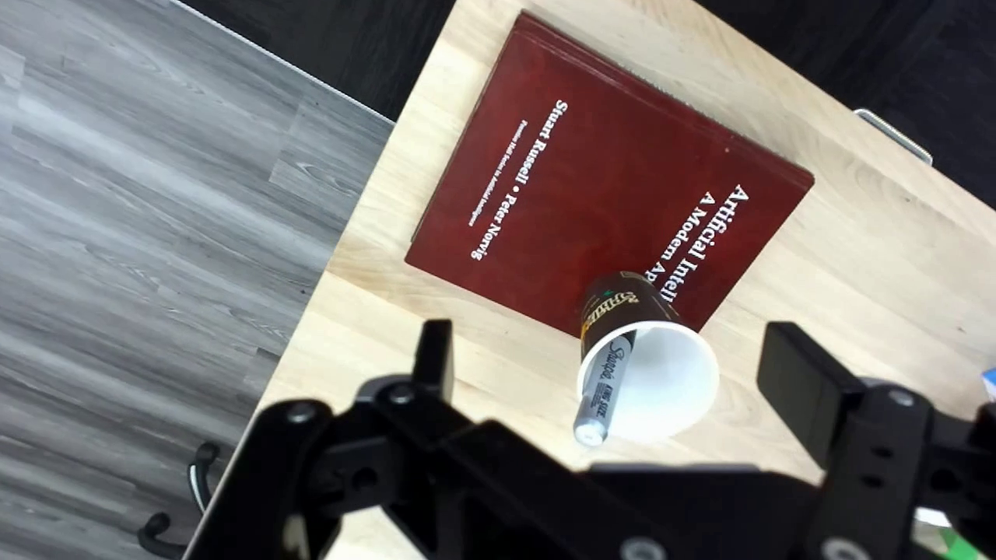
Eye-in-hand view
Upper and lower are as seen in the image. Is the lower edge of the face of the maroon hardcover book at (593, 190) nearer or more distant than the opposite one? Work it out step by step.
Normal (right, down, forward): [-0.01, 0.45, -0.89]
Result: more distant

